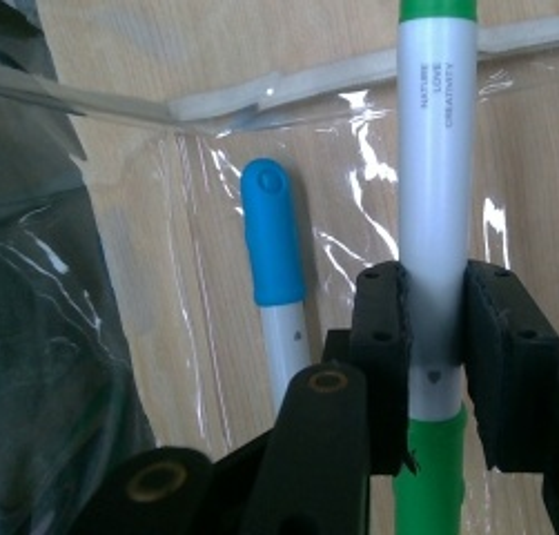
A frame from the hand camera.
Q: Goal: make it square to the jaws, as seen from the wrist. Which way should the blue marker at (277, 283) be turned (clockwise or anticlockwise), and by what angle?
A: turn it clockwise by 4°
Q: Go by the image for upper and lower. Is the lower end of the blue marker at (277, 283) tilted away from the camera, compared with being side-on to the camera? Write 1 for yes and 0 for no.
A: 1
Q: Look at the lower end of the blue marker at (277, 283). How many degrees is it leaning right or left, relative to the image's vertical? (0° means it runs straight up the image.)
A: right by 6°
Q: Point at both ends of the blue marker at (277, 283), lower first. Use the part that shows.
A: (291, 408) and (264, 159)
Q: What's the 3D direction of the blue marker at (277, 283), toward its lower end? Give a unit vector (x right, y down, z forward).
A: (0.10, 0.99, 0.13)
